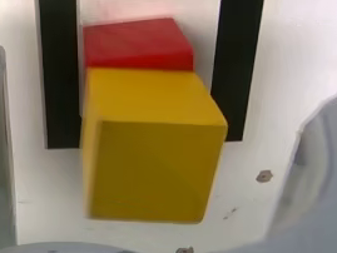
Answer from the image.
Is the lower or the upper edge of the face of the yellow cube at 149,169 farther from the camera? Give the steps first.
Normal (right, down, forward): x=0.20, y=0.52, z=-0.83
Result: lower
